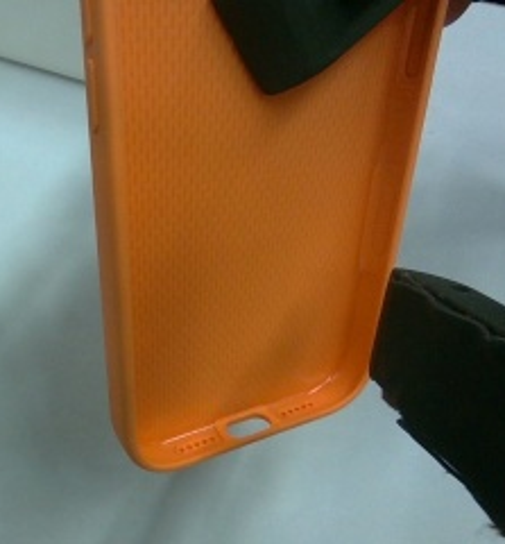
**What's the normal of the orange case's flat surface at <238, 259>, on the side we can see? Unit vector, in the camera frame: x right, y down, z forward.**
x=0.55, y=0.34, z=-0.76

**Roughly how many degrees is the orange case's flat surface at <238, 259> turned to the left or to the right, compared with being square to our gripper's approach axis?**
19° right.

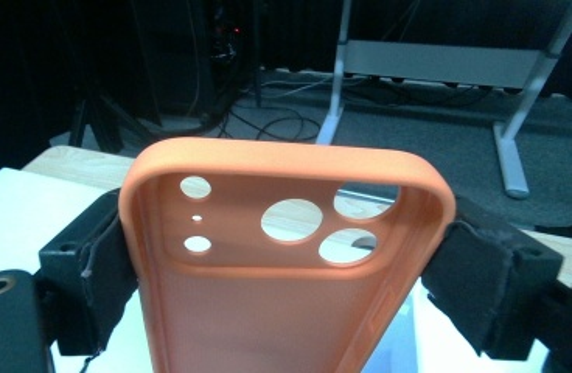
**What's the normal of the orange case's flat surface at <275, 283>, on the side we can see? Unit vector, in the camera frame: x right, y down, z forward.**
x=0.11, y=0.51, z=-0.85

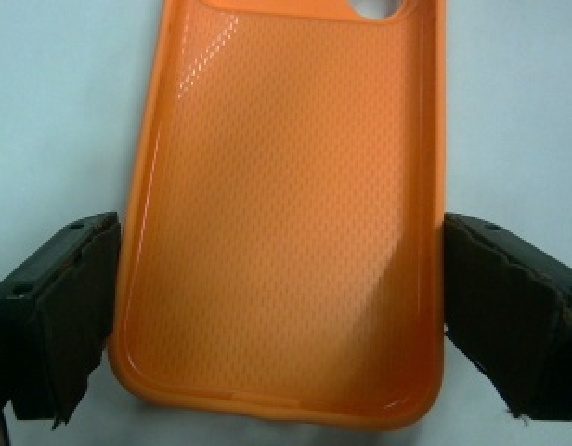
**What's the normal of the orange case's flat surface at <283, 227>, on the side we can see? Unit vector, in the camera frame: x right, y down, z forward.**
x=0.09, y=-0.23, z=-0.97

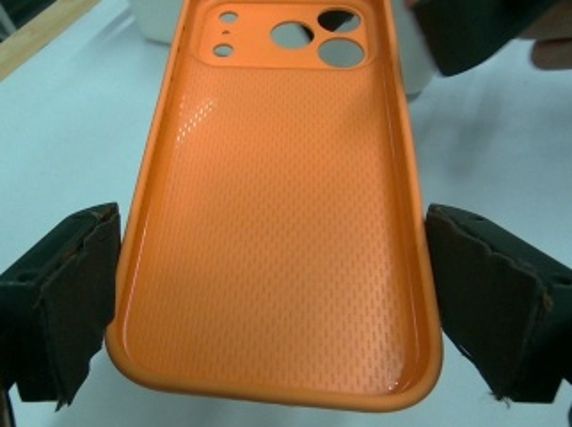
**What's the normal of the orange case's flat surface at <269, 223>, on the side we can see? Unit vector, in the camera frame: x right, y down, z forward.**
x=0.10, y=-0.49, z=-0.86

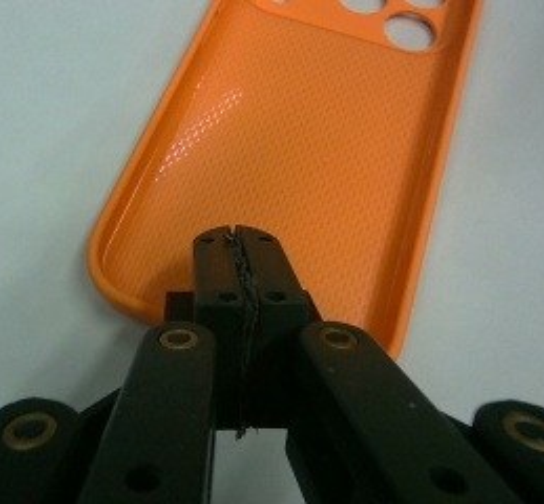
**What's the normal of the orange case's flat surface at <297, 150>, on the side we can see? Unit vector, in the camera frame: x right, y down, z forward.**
x=0.16, y=-0.37, z=-0.91

